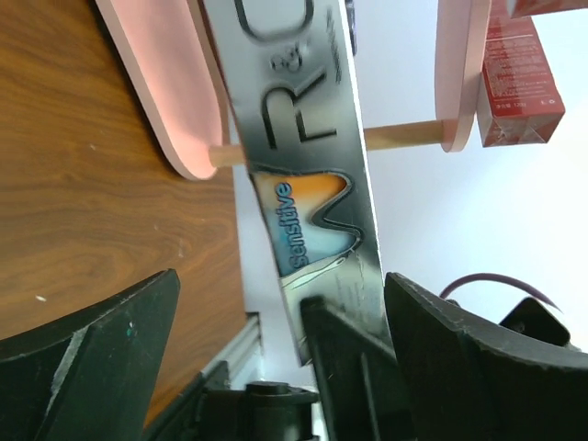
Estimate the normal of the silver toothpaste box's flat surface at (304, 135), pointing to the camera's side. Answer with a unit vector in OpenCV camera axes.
[-0.01, 0.38, -0.92]
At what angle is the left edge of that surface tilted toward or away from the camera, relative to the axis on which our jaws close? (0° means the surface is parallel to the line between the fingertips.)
away by 1°
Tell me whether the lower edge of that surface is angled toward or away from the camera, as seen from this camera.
away
